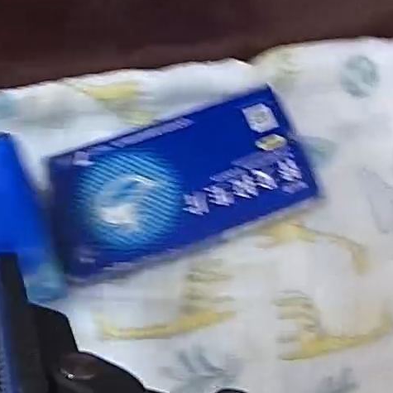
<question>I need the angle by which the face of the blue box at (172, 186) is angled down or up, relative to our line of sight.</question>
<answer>21 deg up</answer>
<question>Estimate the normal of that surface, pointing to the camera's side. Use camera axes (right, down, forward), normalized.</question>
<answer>(0.15, -0.34, -0.93)</answer>
